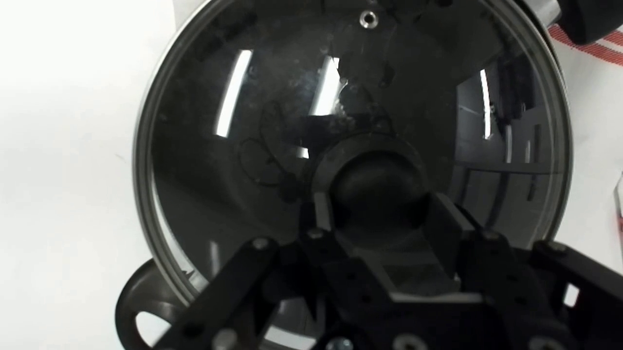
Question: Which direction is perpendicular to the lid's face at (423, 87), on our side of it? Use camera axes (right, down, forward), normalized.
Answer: (0.07, 0.23, -0.97)

